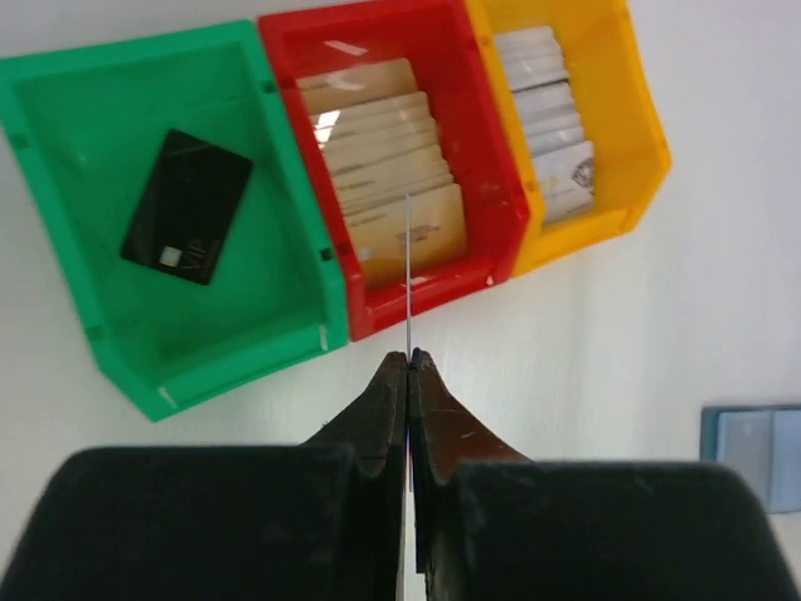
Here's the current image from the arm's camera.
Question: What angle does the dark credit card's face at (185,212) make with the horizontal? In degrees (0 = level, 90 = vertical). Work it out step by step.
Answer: Normal (right, down, forward): x=0.30, y=0.00, z=-0.95
Up: x=0.32, y=0.00, z=-0.95
Result: 1°

